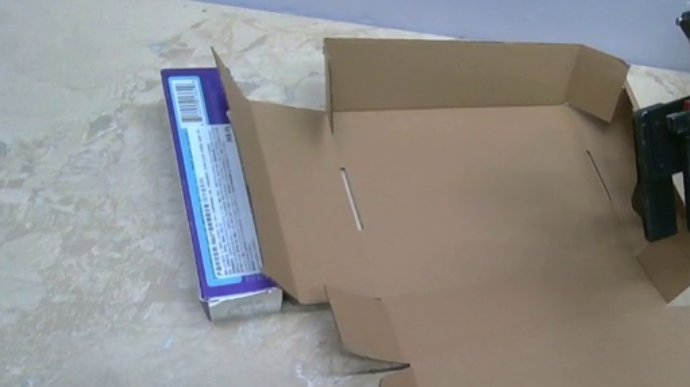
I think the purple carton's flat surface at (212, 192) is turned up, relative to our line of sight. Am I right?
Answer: Yes
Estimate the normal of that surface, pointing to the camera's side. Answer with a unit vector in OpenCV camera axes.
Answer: [0.14, -0.56, -0.82]
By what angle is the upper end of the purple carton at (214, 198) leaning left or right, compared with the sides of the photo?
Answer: 12 degrees left
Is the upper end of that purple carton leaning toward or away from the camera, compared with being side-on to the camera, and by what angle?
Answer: 35 degrees away
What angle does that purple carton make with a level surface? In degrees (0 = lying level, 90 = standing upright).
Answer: 1 degree
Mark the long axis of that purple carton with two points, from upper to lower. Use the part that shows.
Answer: (186, 68) and (240, 313)
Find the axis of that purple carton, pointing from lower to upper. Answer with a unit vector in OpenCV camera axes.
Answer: [-0.24, -0.82, 0.52]
